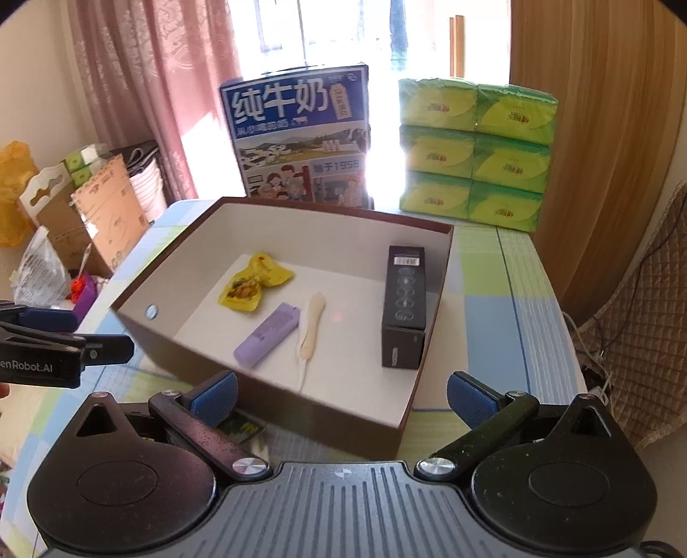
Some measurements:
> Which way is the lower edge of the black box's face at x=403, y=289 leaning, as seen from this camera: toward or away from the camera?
toward the camera
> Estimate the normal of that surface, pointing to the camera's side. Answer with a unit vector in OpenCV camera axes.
[-0.10, -0.71, -0.69]
